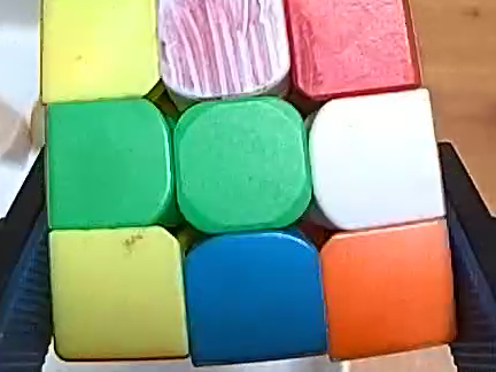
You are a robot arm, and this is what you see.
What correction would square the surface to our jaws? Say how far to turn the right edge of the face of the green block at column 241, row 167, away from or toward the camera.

Turn it away from the camera by 3°

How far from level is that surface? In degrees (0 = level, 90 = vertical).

23°

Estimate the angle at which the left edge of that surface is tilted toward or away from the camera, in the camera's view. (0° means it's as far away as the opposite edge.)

Away by 3°

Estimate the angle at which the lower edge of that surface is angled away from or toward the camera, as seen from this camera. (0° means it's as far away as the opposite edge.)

Toward by 2°

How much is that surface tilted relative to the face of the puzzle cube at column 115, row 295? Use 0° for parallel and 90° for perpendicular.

1°

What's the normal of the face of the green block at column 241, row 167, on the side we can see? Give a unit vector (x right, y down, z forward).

(-0.05, 0.00, -1.00)

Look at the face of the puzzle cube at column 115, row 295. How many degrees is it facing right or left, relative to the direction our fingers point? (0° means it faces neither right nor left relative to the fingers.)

Left by 2°

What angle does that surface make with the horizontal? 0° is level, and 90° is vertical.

22°

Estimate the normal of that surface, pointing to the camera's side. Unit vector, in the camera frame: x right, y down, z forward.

(-0.03, -0.02, -1.00)

